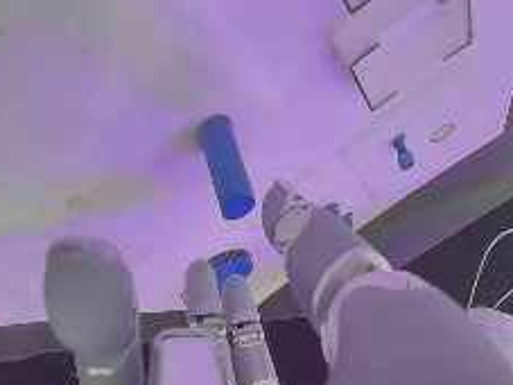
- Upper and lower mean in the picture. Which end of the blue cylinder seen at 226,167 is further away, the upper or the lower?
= upper
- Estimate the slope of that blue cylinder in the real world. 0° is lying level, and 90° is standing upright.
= 86°
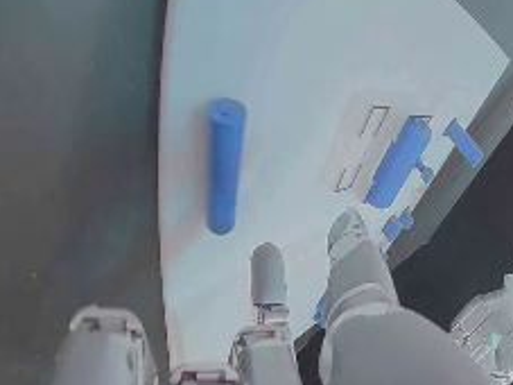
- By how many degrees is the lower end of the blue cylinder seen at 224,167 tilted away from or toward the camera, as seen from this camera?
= away by 38°
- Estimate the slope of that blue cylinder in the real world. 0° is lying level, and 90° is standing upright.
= 3°
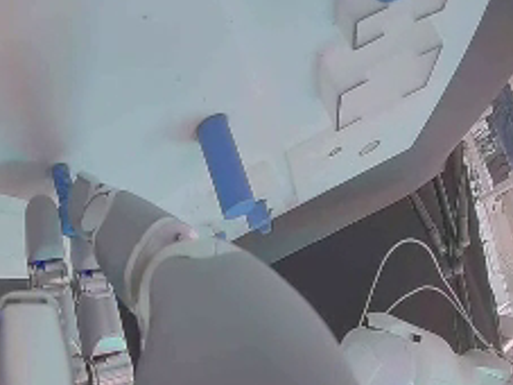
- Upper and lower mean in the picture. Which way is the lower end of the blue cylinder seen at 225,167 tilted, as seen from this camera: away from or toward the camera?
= toward
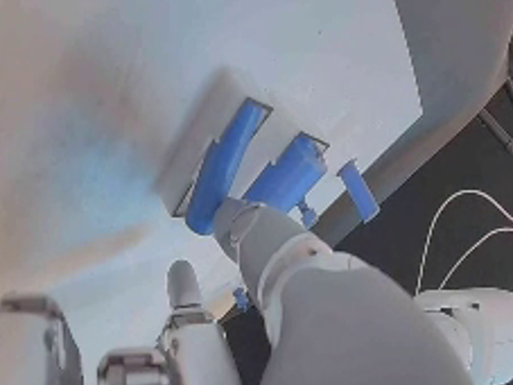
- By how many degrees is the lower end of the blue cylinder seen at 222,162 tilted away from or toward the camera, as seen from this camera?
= away by 24°
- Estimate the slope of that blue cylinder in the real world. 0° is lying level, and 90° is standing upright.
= 7°
